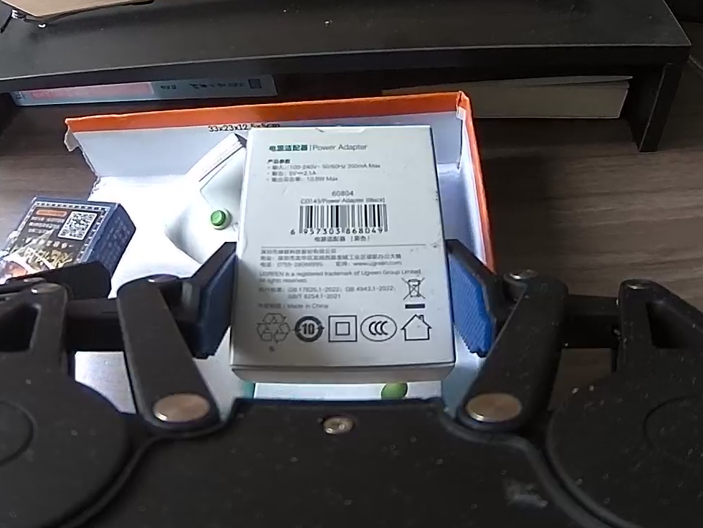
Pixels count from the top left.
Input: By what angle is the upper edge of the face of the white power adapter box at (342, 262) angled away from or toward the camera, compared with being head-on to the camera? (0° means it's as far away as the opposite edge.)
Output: 22 deg away from the camera.
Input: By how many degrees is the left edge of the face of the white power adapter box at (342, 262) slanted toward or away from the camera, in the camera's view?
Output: 1 deg away from the camera.
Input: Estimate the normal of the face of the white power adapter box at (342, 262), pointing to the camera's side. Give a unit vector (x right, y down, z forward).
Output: x=0.01, y=-0.37, z=-0.93
